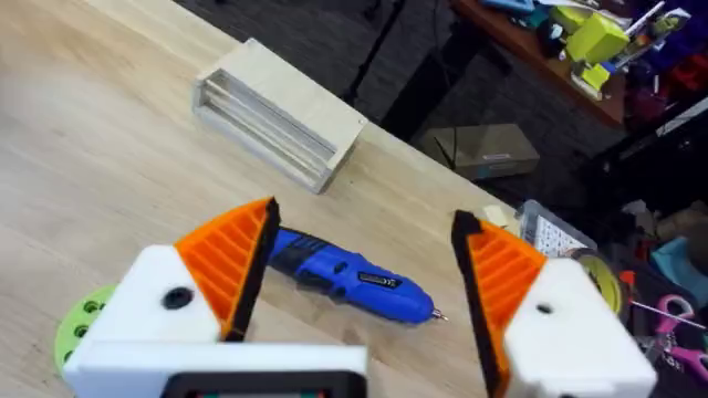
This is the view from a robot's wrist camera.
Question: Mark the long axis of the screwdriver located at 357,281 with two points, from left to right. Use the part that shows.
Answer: 272,244 and 446,320

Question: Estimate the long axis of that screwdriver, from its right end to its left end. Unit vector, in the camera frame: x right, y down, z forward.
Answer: [-0.90, -0.42, -0.12]

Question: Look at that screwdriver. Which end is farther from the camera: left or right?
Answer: Right.

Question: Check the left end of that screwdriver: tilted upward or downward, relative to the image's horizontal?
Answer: Up.

